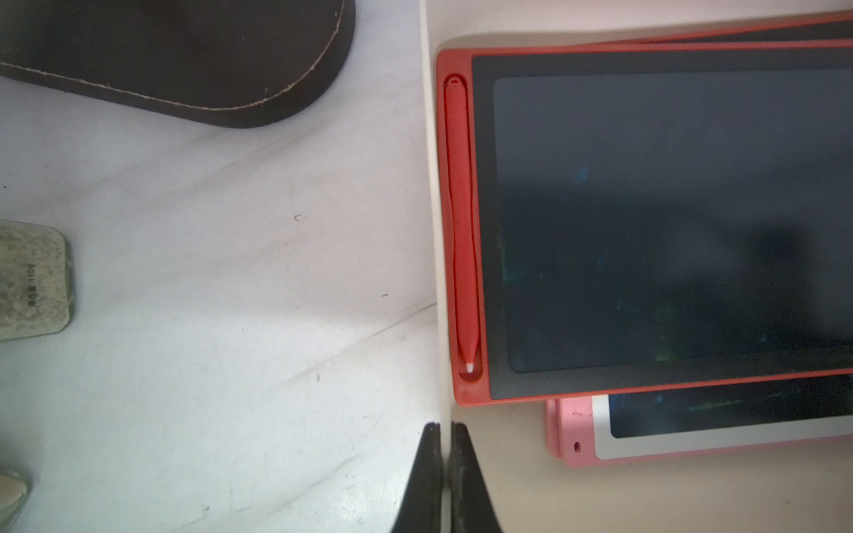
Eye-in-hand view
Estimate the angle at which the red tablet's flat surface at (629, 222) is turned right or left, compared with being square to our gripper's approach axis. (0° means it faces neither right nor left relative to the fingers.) right by 4 degrees
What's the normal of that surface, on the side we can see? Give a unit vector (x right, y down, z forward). x=0.02, y=0.01, z=-1.00
